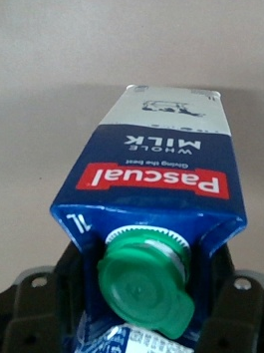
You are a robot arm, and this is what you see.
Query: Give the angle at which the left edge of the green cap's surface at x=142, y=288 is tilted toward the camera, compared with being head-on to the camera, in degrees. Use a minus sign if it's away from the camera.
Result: -22
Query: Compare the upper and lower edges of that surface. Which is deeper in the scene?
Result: lower
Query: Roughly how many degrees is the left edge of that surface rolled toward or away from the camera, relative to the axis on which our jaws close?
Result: away by 15 deg
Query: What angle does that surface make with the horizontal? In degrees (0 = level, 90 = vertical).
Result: 14 deg
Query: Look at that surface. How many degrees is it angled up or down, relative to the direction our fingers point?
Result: down by 5 deg
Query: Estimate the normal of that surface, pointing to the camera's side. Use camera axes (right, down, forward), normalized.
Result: (-0.35, 0.32, -0.88)
